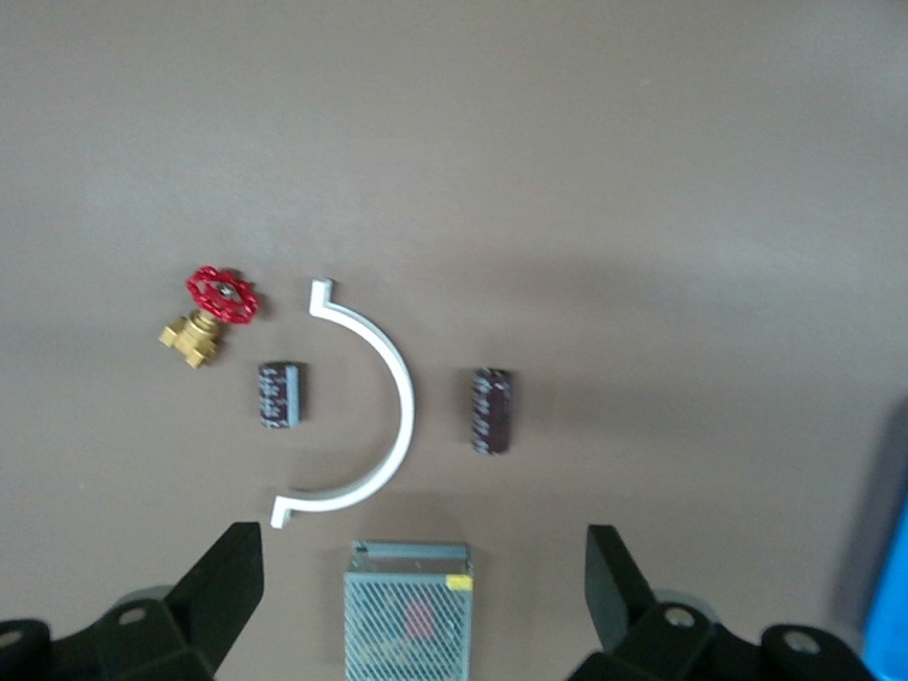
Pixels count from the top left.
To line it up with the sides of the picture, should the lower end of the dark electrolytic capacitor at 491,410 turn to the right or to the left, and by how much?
turn it 1 deg to the right
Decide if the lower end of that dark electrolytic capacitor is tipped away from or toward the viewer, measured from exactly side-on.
away from the viewer
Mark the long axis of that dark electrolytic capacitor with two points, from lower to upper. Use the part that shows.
491,453 and 492,368
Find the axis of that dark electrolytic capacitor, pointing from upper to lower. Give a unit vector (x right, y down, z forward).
[0.00, 0.99, 0.11]
